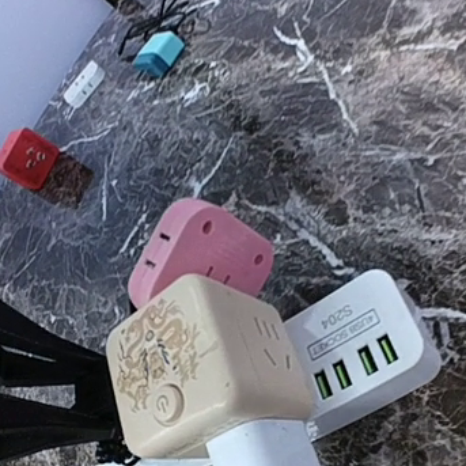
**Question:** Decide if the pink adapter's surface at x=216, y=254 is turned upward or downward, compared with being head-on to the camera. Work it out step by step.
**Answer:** Normal (right, down, forward): x=0.60, y=0.18, z=-0.78
Result: Downward.

